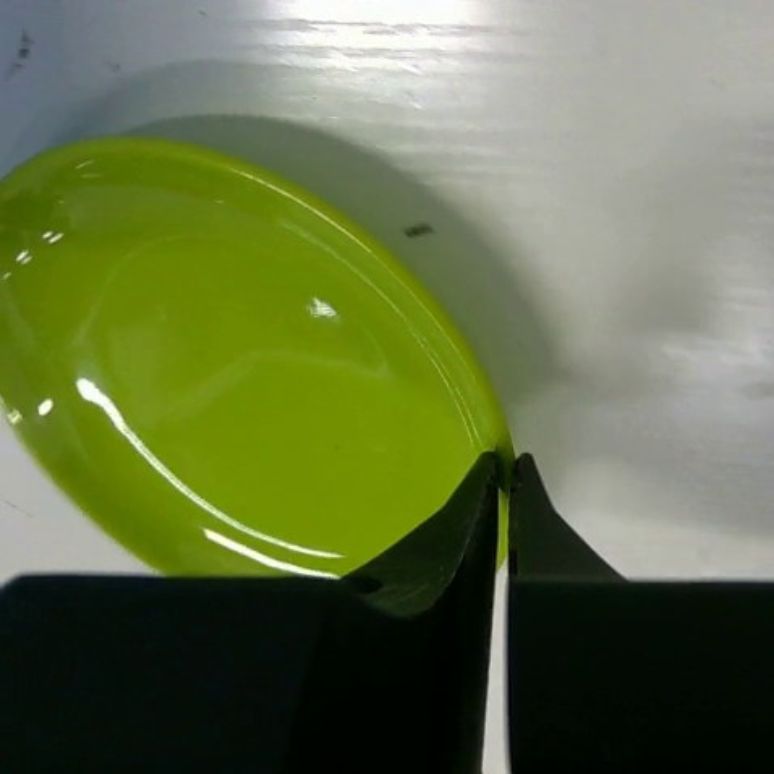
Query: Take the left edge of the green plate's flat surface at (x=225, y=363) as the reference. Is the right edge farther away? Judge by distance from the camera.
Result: no
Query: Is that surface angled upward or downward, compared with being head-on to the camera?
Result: downward
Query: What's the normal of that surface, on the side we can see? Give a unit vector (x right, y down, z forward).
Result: [-0.38, 0.50, -0.78]
